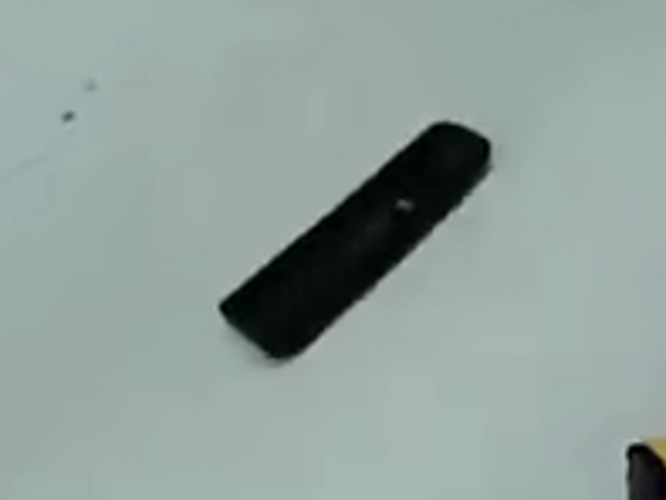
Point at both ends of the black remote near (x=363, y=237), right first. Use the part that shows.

(x=476, y=129) and (x=246, y=341)

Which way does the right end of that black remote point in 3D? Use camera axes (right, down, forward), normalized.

[0.69, -0.62, 0.38]

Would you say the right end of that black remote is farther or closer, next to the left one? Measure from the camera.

farther

